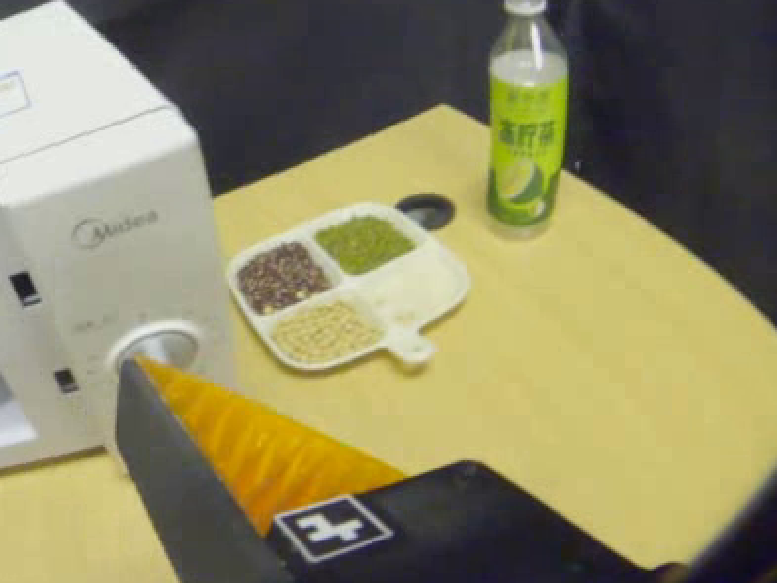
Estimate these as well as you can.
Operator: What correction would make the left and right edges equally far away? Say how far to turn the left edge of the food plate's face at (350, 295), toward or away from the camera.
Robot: turn it toward the camera by 2 degrees
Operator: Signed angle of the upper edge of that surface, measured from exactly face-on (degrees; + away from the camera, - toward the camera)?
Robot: 45
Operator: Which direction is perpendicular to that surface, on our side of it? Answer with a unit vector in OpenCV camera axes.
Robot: [0.01, -0.70, -0.71]
